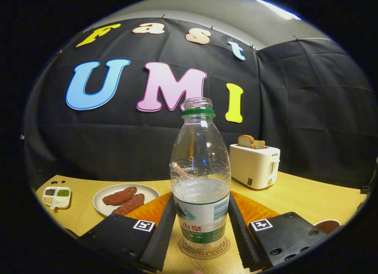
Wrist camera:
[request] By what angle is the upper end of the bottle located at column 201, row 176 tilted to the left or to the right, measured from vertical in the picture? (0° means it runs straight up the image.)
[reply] Left by 3 degrees.
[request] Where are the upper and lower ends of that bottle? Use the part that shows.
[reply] column 197, row 97 and column 206, row 251
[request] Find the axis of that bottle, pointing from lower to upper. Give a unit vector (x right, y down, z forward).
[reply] x=-0.03, y=-0.99, z=0.15
